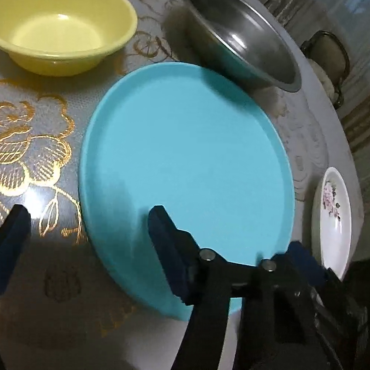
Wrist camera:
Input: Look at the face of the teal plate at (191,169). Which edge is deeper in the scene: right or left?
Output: right
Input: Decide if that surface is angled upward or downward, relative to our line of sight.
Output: up
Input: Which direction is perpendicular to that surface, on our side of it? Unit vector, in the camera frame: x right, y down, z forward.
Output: x=0.54, y=-0.22, z=-0.82
